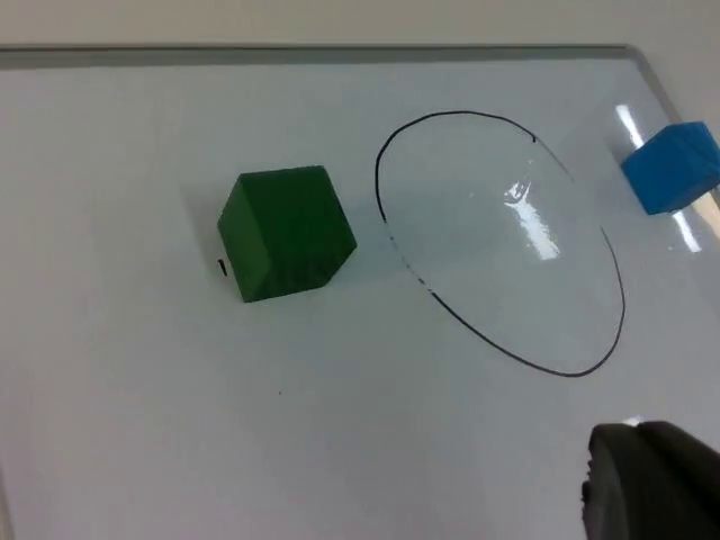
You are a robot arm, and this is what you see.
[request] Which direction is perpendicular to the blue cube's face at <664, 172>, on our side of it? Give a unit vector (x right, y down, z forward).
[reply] (-0.82, 0.16, -0.54)
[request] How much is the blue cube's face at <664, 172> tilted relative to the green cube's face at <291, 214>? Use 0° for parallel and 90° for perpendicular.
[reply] 85°
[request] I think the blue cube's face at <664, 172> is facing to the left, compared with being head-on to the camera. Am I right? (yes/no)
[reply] yes
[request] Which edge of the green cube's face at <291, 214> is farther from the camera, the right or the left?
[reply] the right edge
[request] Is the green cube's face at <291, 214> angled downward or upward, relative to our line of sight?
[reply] upward
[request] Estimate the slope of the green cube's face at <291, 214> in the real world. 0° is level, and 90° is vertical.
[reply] 5°
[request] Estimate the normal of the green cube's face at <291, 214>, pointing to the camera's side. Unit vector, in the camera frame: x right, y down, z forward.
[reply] (0.37, -0.40, -0.84)
